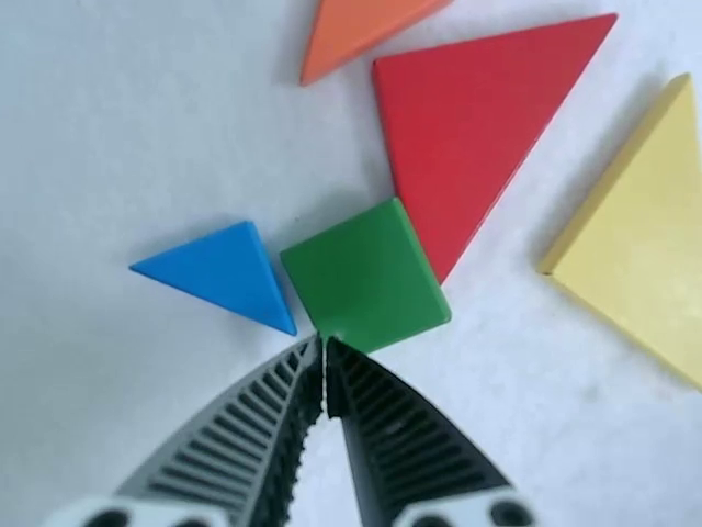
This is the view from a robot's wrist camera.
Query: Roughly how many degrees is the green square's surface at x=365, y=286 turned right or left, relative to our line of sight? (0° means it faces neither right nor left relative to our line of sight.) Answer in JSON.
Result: {"direction": "none", "degrees": 0}
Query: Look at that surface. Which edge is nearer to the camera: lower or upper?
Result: the upper edge
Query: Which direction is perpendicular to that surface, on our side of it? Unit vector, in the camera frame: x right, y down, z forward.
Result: x=-0.02, y=0.11, z=-0.99
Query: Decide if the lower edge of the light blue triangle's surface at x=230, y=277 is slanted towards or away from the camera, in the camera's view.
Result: away
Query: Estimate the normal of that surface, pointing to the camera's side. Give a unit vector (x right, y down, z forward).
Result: x=0.03, y=0.13, z=-0.99
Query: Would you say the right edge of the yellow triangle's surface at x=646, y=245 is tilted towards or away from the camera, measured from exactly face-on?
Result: away
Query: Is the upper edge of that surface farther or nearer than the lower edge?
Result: nearer
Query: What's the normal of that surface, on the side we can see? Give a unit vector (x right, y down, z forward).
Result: x=0.10, y=0.18, z=-0.98
